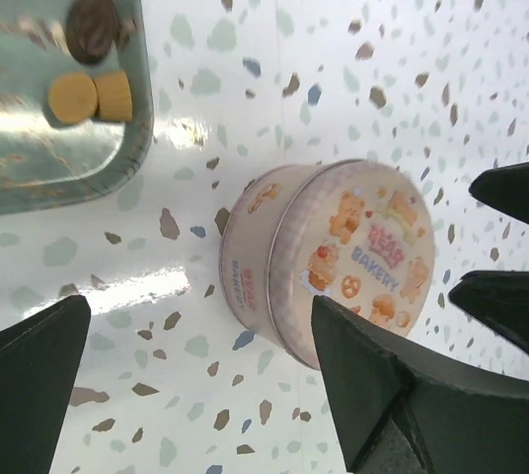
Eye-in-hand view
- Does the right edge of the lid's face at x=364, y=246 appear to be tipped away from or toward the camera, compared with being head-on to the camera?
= Away from the camera.
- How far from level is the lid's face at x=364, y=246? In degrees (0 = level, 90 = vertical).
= 1 degree.
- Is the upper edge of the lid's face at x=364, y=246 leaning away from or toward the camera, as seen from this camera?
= Toward the camera.
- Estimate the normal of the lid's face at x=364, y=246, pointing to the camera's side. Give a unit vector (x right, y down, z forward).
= [0.58, 0.12, -0.81]
